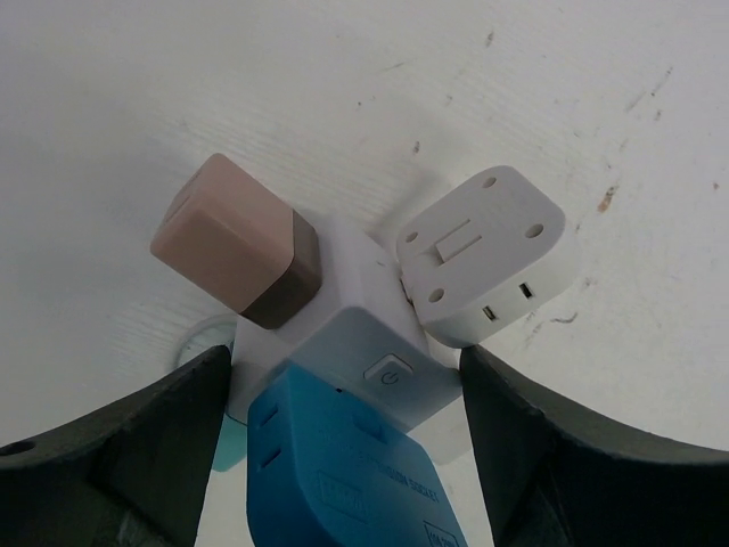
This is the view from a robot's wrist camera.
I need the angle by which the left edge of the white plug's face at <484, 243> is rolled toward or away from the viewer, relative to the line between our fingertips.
Away from the viewer by 38 deg
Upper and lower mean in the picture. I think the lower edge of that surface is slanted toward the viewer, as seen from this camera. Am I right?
Yep
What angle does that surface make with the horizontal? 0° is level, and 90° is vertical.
72 deg
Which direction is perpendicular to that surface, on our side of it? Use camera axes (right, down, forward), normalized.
[-0.61, -0.60, -0.51]
